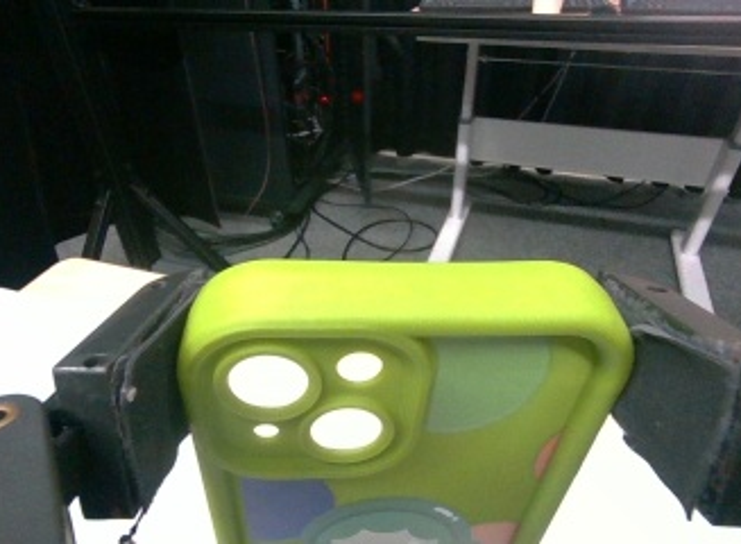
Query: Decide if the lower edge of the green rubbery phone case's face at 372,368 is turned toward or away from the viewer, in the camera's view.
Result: Away
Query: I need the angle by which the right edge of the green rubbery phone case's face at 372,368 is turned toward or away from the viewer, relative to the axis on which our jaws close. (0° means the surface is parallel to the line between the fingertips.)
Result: Away by 3 degrees
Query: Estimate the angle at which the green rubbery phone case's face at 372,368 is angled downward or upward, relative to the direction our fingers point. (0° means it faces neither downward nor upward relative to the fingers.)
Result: Down by 13 degrees
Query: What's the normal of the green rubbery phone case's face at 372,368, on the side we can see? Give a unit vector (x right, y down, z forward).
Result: [0.10, 0.51, -0.85]
